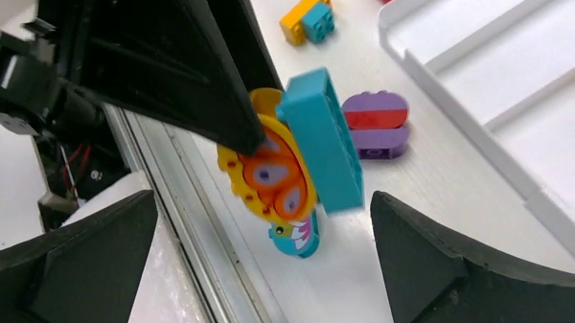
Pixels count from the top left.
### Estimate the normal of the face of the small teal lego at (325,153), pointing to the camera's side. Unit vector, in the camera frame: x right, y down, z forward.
x=-0.07, y=0.53, z=-0.85

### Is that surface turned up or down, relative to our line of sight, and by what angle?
31 degrees down.

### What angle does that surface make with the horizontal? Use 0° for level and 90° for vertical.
53 degrees.

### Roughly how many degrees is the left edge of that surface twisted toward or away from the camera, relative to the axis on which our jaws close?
5 degrees away.

